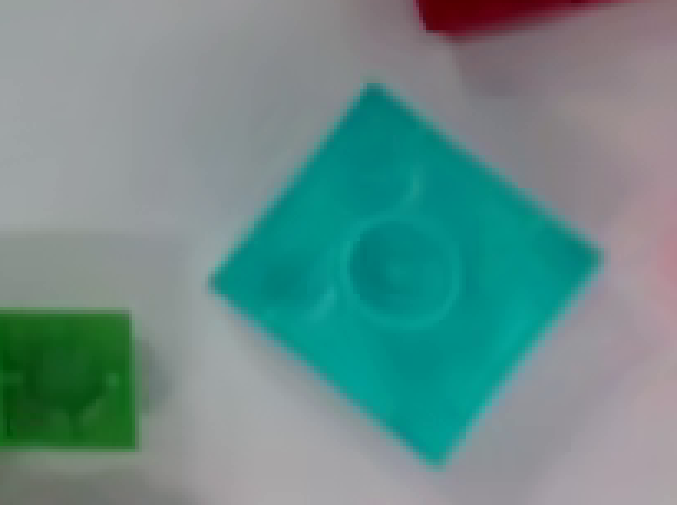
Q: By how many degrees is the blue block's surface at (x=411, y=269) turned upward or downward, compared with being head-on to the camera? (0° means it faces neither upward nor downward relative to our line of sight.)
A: Up by 1 deg.
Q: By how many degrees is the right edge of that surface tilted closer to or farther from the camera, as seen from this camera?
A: Farther by 4 deg.
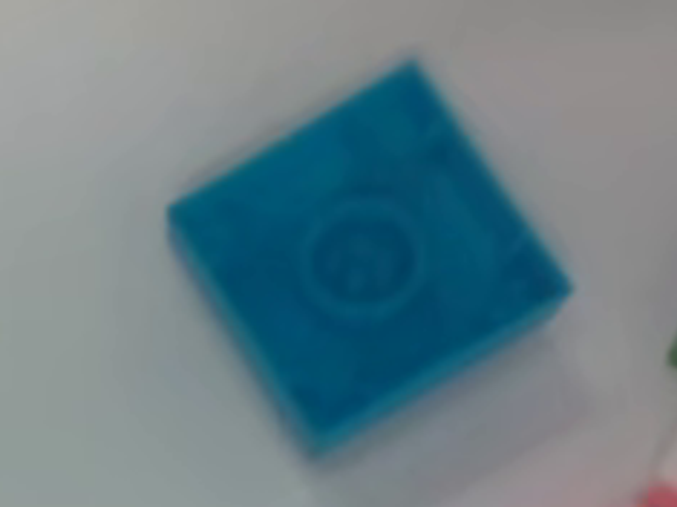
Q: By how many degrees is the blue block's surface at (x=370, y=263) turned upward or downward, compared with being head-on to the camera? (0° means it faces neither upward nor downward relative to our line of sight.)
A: Up by 20 deg.
